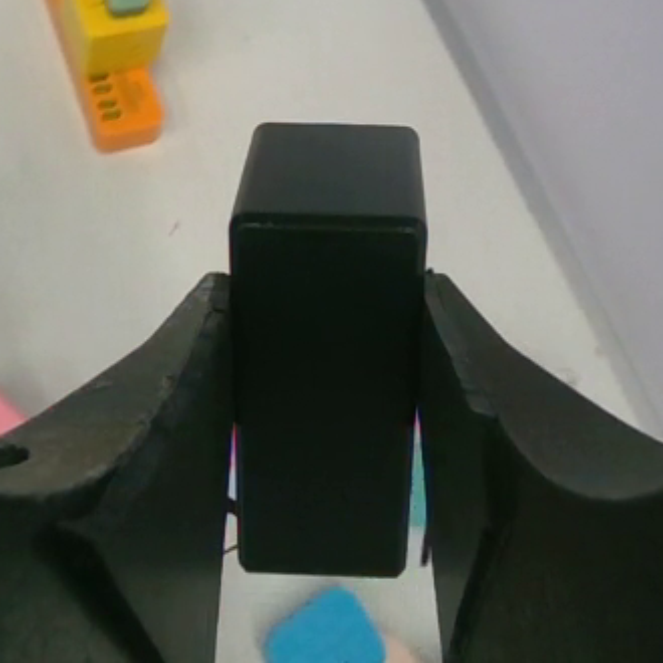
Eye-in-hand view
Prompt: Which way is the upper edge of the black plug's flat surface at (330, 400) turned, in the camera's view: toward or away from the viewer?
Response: toward the viewer

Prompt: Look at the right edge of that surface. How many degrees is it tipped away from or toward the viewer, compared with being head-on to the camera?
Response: 2 deg toward the viewer

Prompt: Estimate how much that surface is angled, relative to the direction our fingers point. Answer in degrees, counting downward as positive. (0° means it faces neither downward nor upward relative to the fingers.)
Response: -30

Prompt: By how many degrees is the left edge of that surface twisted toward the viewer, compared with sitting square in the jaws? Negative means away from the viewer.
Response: -1

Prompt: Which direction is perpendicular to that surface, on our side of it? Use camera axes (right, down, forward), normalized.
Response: [-0.03, 0.49, -0.87]

